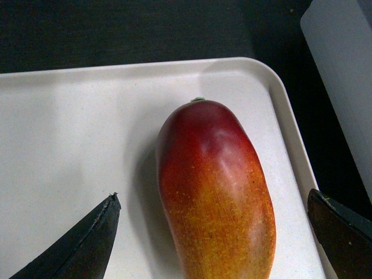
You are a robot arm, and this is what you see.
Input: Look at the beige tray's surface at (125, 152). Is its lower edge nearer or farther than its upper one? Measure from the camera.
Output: Nearer
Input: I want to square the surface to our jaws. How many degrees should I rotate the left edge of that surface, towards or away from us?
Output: Turn it 7° away from us
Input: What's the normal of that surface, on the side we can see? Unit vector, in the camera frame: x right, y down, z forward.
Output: x=0.08, y=-0.32, z=-0.94
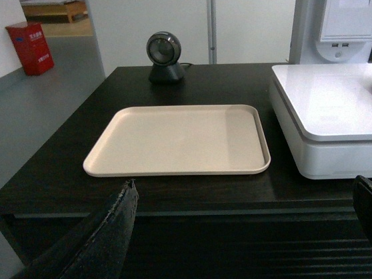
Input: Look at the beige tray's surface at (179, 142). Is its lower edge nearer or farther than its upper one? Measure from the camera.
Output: Nearer
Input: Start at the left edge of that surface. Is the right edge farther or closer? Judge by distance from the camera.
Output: Closer
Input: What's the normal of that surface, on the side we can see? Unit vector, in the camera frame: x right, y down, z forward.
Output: x=-0.10, y=-0.82, z=-0.57
